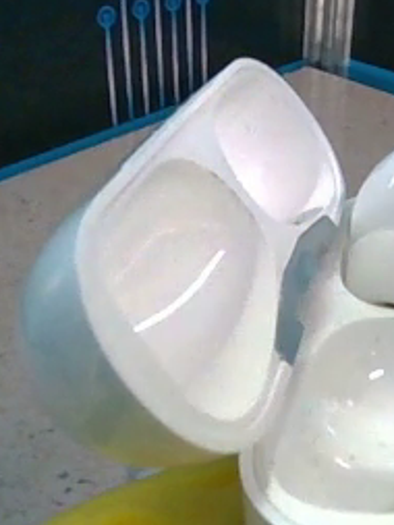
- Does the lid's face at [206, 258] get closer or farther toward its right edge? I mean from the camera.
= farther
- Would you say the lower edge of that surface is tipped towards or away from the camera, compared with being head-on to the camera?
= towards the camera
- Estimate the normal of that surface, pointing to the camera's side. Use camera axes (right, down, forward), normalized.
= [0.71, -0.48, -0.51]
